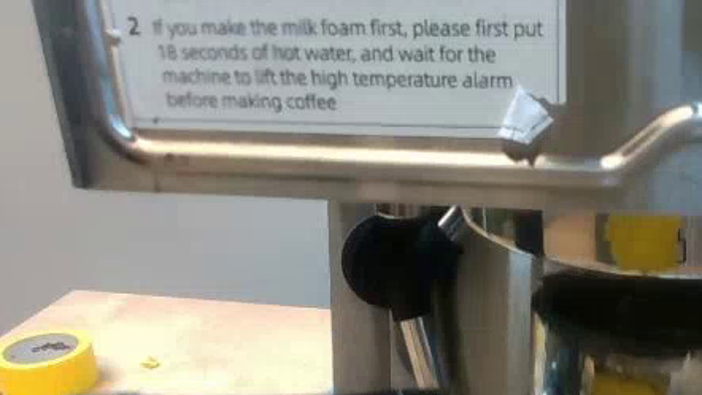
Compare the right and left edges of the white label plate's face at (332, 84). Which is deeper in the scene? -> left
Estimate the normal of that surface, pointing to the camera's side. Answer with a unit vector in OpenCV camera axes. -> x=-0.26, y=0.22, z=-0.94
